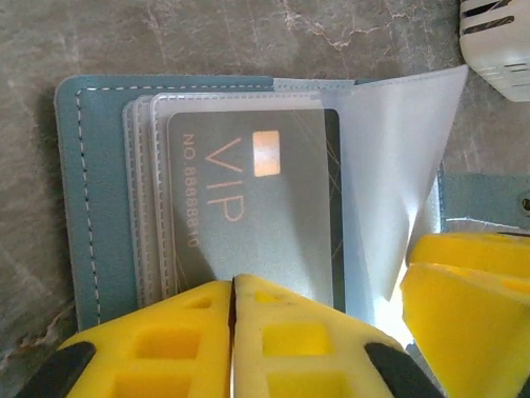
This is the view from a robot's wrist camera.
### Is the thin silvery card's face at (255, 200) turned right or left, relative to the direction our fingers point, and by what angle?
right by 40°

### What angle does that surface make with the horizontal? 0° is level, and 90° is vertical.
5°

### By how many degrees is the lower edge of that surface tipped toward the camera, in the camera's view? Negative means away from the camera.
-6

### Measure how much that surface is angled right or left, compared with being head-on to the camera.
right by 40°

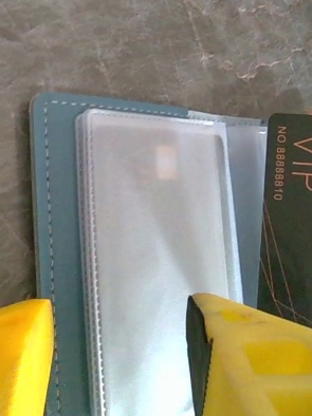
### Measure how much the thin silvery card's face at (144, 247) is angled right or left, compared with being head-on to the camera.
right by 37°

